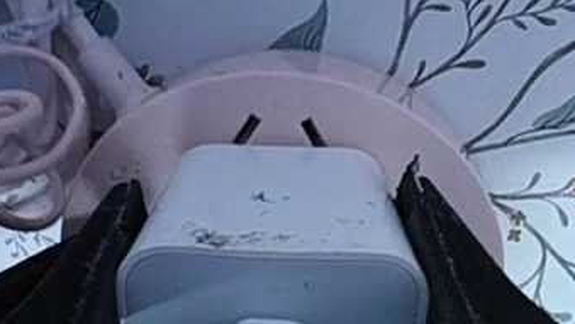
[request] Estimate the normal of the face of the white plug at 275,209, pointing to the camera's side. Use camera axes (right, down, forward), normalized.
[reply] x=0.06, y=-0.91, z=-0.40
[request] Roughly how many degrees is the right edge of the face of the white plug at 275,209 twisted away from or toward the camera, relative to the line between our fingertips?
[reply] away by 4°
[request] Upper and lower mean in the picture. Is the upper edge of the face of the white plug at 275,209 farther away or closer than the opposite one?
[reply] farther away
